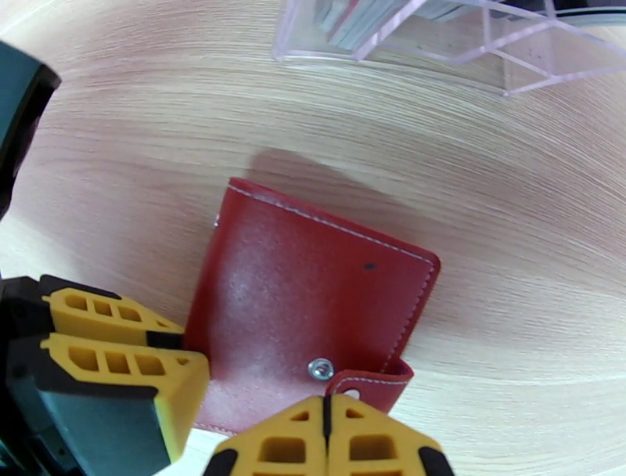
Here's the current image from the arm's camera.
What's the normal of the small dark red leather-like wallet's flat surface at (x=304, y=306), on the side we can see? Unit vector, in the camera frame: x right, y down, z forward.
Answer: (-0.08, 0.11, -0.99)
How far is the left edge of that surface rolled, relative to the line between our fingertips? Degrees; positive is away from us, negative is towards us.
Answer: 3
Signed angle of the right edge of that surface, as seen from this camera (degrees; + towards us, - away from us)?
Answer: 6
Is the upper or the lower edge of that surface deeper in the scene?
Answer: lower
